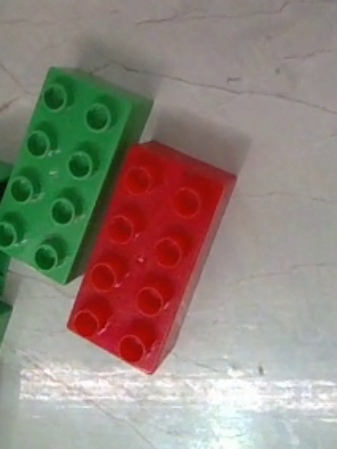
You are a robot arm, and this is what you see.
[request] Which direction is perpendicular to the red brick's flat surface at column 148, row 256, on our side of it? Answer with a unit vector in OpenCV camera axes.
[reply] (-0.26, 0.20, -0.94)
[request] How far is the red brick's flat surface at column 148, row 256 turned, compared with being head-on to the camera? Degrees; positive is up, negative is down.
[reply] -15
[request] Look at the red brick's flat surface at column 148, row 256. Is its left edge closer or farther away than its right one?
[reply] farther away
